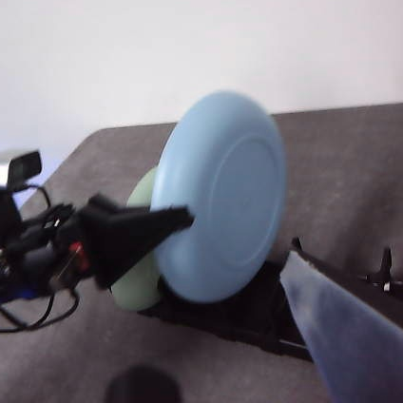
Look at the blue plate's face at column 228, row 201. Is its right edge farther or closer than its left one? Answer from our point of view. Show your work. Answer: Normal (right, down, forward): [0.74, 0.20, -0.64]
Result: Farther.
